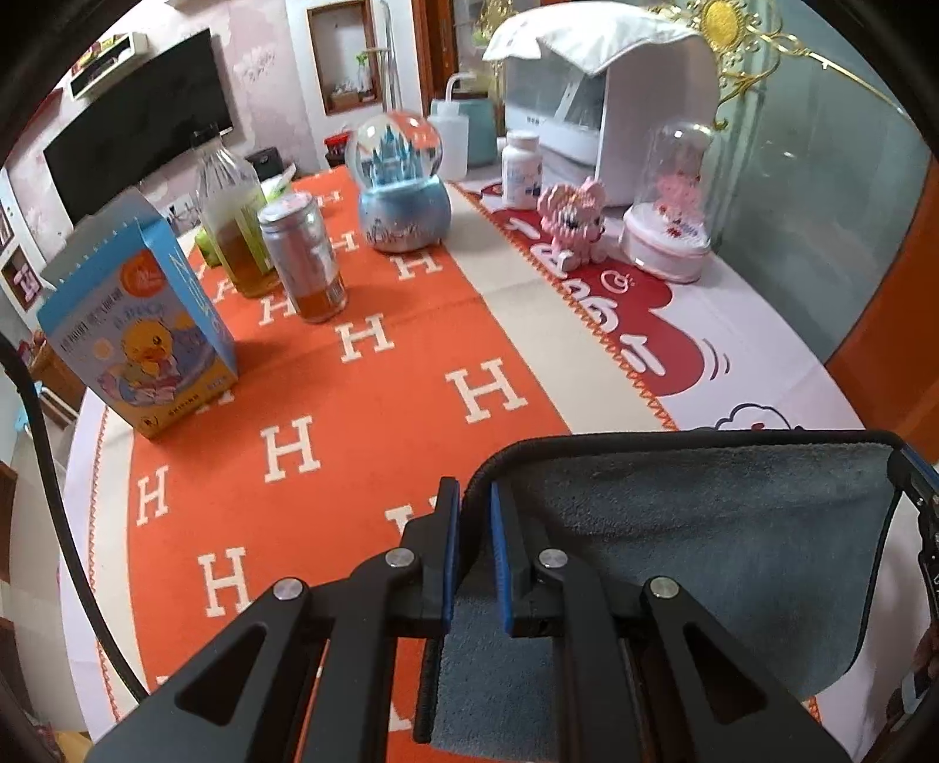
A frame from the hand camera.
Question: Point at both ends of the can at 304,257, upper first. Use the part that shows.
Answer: 286,193 and 325,321

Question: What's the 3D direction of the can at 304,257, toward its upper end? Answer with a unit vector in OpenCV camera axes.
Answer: (-0.03, -0.68, -0.73)

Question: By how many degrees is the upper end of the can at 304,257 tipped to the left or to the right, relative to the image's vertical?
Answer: 17 degrees left.

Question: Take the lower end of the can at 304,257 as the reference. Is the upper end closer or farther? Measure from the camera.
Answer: Closer.

